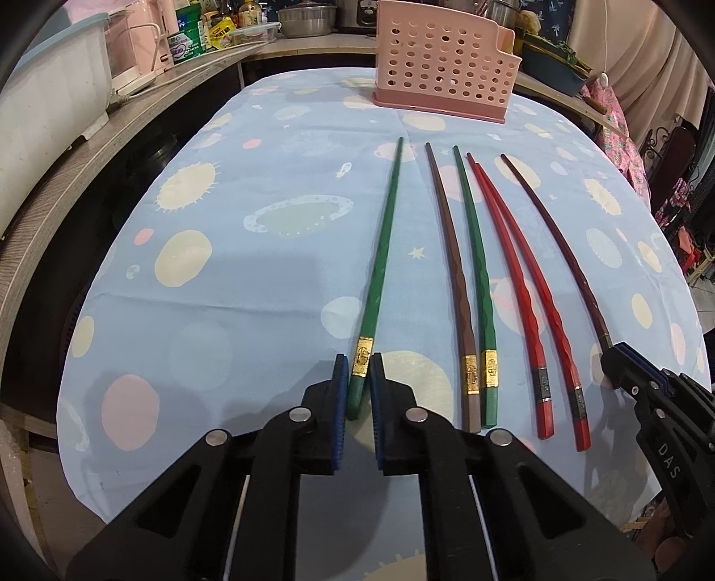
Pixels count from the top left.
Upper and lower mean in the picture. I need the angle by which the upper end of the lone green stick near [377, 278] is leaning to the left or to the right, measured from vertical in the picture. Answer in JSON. {"direction": "right", "degrees": 10}
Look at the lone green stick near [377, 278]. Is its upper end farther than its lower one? Yes
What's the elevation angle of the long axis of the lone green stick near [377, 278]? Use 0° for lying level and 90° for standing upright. 0 degrees
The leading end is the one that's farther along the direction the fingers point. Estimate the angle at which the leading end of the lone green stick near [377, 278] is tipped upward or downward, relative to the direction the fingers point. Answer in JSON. {"direction": "up", "degrees": 44}
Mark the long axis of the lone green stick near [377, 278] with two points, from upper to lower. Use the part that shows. [401, 137] and [350, 419]
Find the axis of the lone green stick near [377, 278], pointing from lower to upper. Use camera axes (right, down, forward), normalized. [0.19, -0.85, 0.50]
